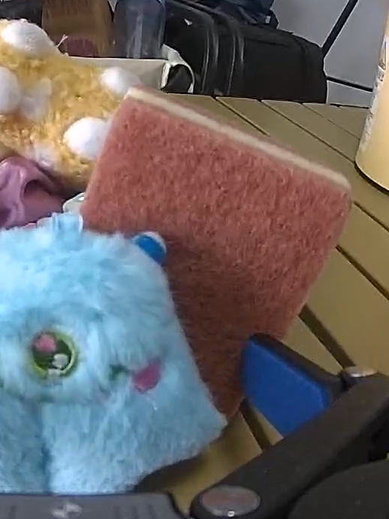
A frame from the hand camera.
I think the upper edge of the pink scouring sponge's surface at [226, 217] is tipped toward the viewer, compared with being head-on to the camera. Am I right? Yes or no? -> yes
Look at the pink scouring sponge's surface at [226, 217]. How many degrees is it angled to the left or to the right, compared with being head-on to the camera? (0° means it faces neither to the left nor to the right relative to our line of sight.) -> 6° right
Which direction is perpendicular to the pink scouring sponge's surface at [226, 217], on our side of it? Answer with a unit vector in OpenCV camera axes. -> x=0.05, y=0.39, z=-0.92
